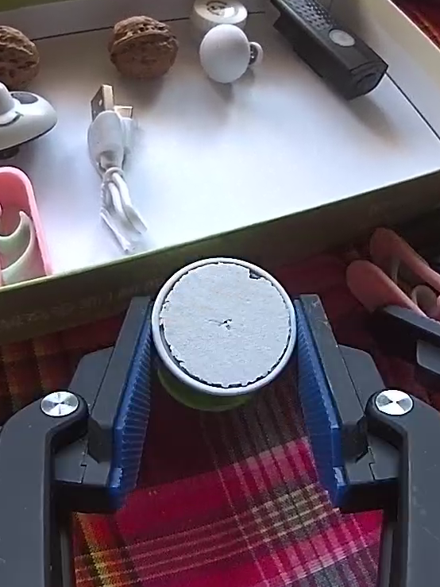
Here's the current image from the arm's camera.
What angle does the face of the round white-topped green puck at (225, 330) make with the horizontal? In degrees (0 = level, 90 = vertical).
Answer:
2°
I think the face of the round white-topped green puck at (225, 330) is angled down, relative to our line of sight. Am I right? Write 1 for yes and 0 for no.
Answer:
0
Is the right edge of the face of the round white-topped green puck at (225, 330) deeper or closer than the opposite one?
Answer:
deeper
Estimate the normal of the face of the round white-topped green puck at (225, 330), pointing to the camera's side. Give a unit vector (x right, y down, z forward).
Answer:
[0.16, -0.39, -0.91]
